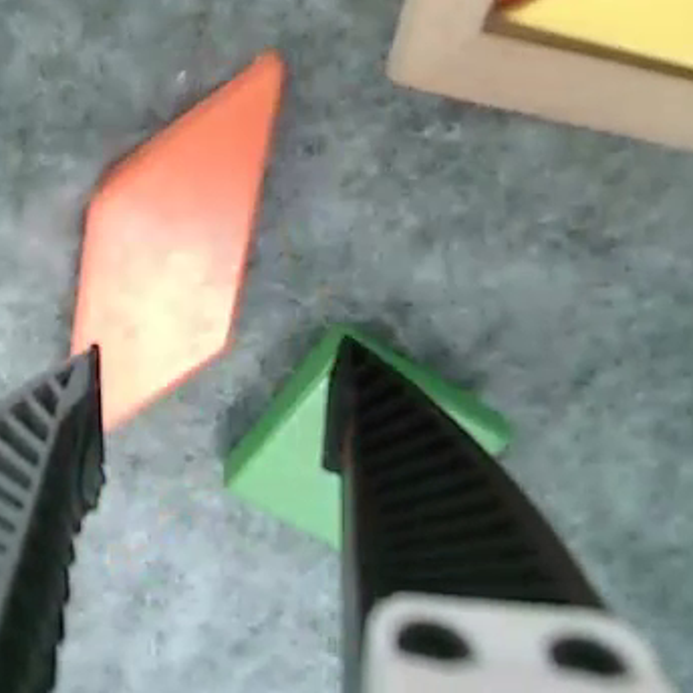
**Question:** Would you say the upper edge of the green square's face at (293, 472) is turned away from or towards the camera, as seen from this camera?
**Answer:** towards

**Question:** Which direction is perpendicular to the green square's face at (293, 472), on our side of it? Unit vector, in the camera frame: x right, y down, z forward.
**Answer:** x=0.04, y=0.52, z=-0.85

